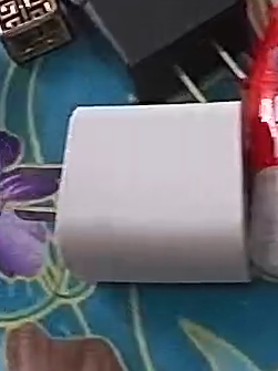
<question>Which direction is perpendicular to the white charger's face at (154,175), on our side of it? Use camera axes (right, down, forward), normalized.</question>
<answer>(-0.19, -0.45, -0.87)</answer>
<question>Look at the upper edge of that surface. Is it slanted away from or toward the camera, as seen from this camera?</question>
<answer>Away</answer>
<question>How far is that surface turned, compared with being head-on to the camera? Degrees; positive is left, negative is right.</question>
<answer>11</answer>
